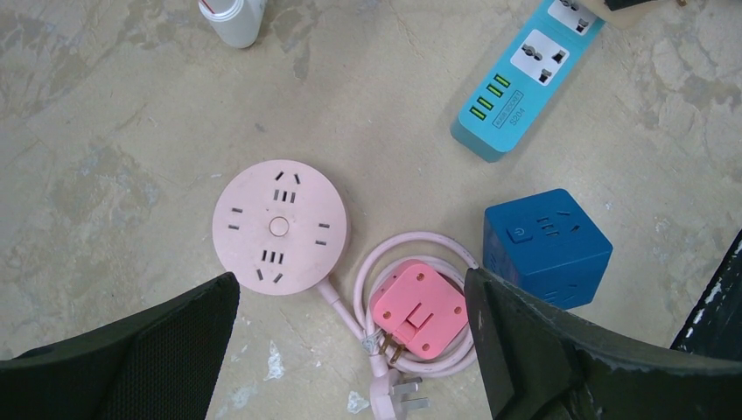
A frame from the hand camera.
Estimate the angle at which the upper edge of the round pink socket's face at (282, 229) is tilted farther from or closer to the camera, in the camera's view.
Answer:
Farther from the camera by 3 degrees.
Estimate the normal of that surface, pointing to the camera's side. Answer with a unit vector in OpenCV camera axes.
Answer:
x=-0.04, y=-0.10, z=-0.99
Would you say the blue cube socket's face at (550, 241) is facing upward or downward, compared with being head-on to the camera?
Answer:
Upward.
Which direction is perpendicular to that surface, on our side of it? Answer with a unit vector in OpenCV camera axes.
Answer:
x=-0.20, y=-0.69, z=-0.70
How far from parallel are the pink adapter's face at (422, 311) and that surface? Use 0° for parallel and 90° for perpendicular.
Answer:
54 degrees.
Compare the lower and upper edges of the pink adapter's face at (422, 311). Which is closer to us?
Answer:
The upper edge.
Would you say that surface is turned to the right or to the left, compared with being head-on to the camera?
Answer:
To the right.
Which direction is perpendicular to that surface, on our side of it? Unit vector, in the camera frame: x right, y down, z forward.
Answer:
x=0.15, y=0.10, z=-0.98
